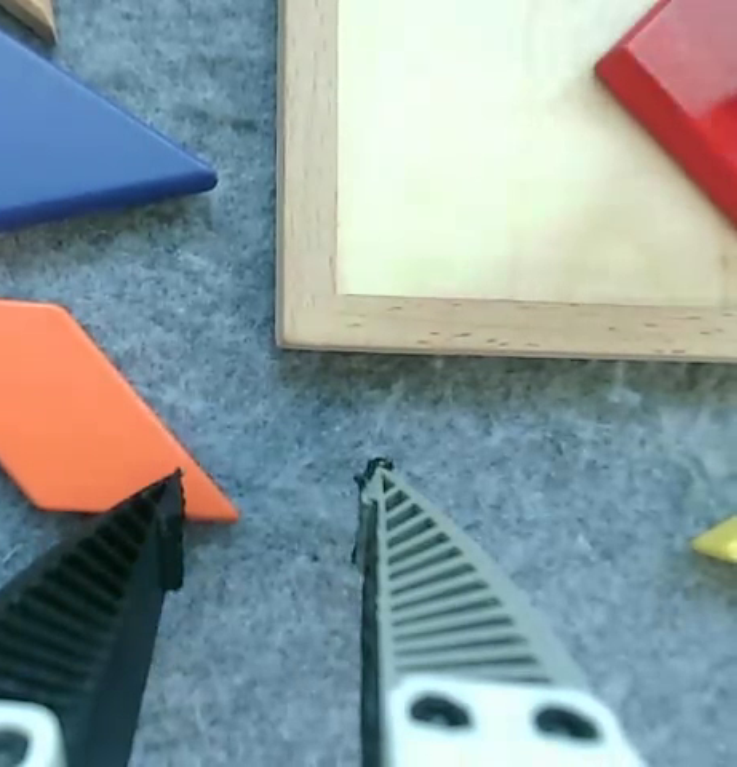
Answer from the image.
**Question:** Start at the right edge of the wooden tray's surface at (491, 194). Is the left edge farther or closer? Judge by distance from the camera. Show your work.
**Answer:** Normal (right, down, forward): [0.28, -0.07, -0.96]
Result: Closer

